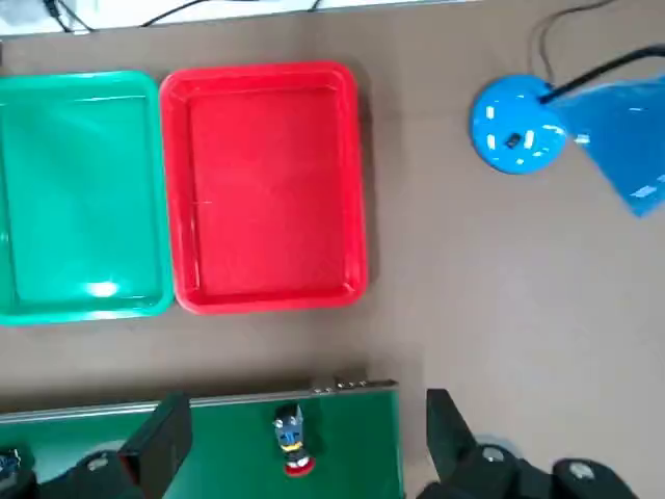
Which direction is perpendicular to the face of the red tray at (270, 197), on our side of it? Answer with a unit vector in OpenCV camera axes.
(0.01, 0.03, -1.00)
